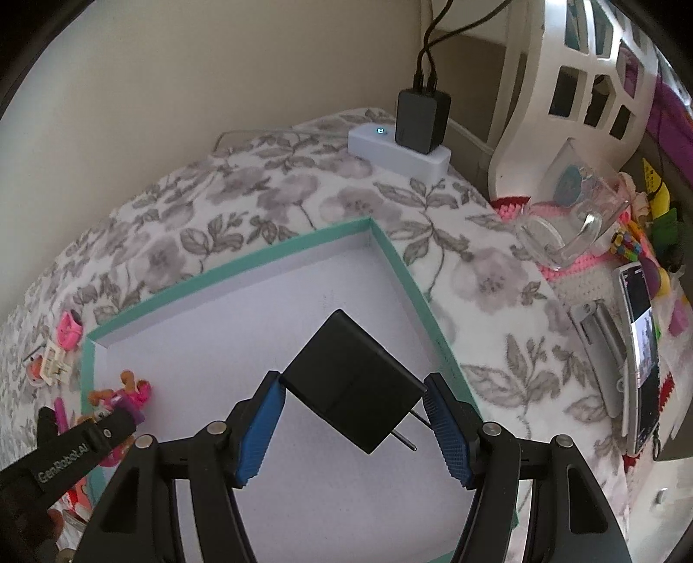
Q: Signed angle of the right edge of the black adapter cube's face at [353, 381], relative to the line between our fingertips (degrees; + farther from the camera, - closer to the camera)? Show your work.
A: Normal (right, down, forward): [-0.10, -0.25, -0.96]
Line between the fingertips: [1.00, 0.00, -0.02]
Result: -5
